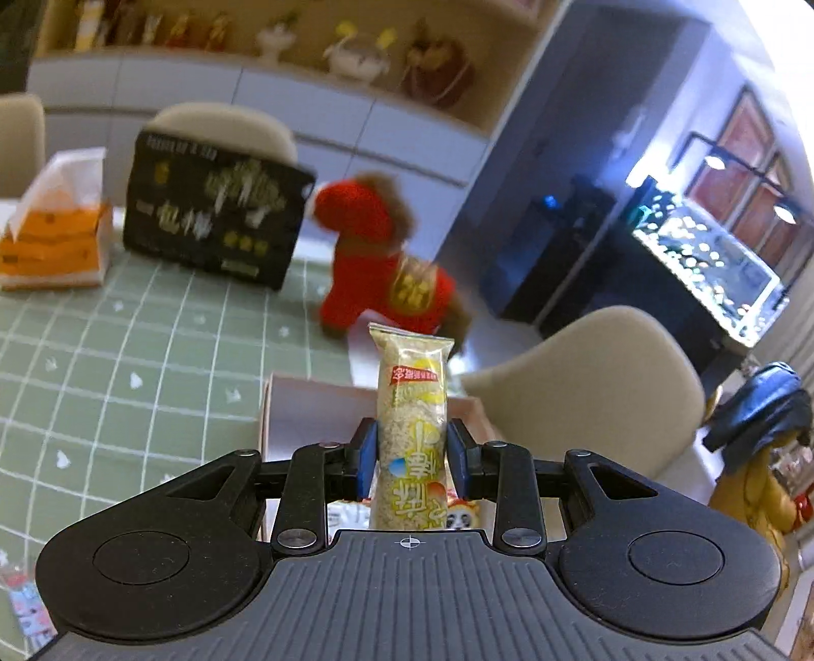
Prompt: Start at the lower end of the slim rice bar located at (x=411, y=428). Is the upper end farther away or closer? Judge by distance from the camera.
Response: Farther away.

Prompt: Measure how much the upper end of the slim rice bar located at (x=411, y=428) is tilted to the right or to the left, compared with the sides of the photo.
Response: To the right by 1°.

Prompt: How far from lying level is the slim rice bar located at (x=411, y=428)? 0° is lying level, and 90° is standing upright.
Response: 18°.

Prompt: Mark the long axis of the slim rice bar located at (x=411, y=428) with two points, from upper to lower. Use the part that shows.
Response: (x=413, y=324) and (x=408, y=531)

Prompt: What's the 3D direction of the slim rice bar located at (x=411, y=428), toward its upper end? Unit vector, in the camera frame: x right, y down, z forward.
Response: [0.03, -0.86, 0.51]

